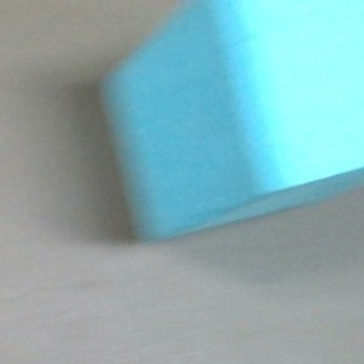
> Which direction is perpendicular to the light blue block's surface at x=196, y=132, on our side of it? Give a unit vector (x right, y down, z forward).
(-0.83, 0.17, -0.53)
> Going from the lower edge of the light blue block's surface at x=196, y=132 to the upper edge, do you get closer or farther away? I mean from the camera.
closer
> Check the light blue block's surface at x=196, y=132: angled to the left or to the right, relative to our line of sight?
left
